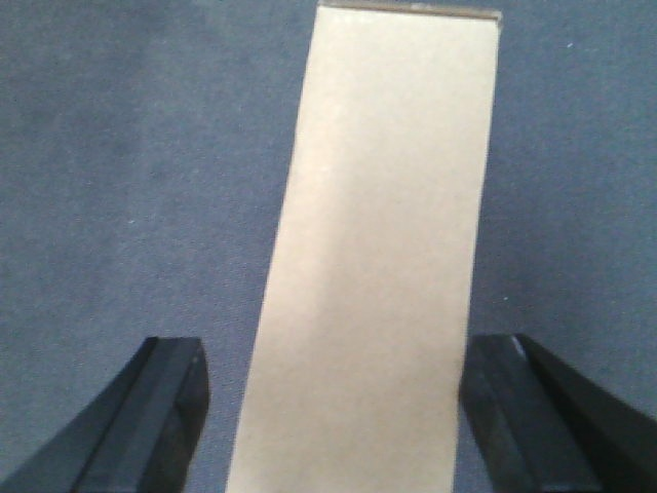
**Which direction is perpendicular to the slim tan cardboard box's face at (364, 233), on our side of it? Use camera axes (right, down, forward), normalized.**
x=-0.09, y=-0.18, z=-0.98

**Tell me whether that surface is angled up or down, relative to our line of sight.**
Up.

